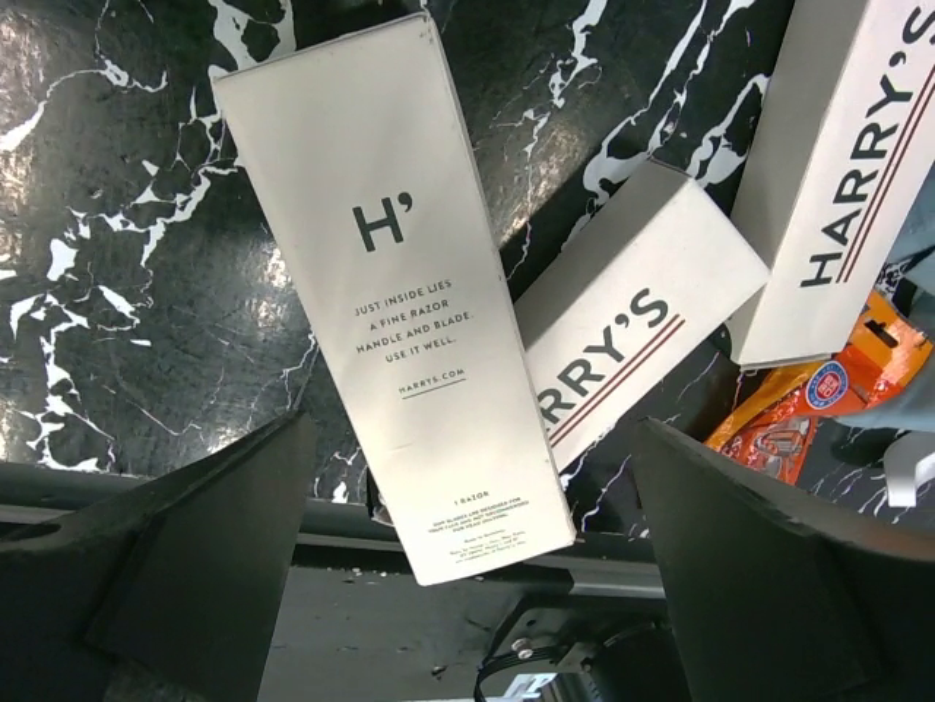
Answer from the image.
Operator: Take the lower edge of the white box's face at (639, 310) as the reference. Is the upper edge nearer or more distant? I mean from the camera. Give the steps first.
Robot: Normal (right, down, forward): x=0.21, y=0.48, z=-0.85
Result: Nearer
